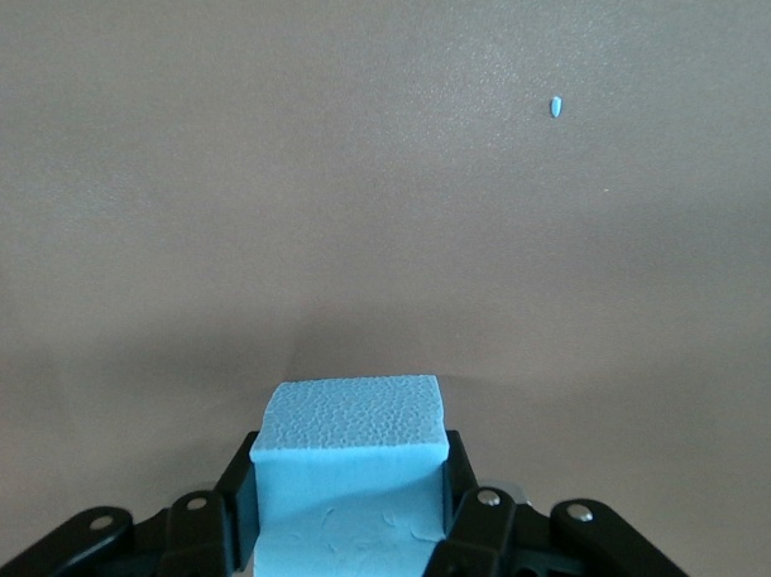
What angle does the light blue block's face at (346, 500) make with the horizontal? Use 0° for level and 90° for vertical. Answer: 5 deg
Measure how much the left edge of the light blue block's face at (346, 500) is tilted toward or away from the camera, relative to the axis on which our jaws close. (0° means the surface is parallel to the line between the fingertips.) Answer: 0 deg
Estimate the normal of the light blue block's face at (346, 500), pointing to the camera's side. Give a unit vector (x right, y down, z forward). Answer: (0.00, 0.05, -1.00)
